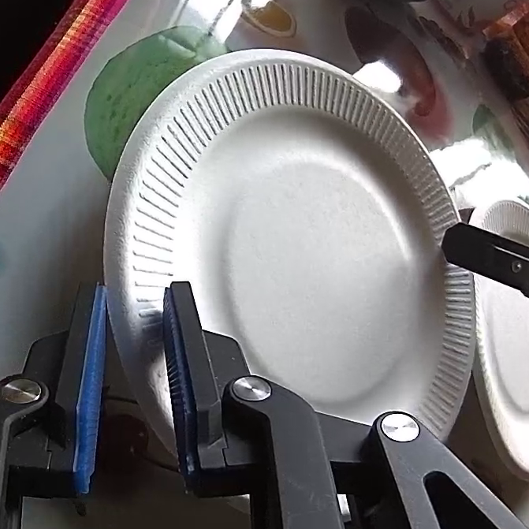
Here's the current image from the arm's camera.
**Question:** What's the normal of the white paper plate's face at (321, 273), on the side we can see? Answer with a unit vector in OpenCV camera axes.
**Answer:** [0.55, -0.22, -0.80]

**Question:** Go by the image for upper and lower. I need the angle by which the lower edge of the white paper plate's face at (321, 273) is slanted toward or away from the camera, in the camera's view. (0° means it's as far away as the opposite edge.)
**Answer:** 16 degrees toward the camera

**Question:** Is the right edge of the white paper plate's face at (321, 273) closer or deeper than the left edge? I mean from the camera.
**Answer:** deeper

